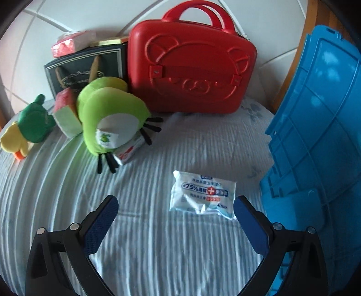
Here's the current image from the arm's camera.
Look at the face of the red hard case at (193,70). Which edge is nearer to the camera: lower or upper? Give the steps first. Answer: Normal (right, down, forward): (0.16, 0.75, -0.65)
Result: upper
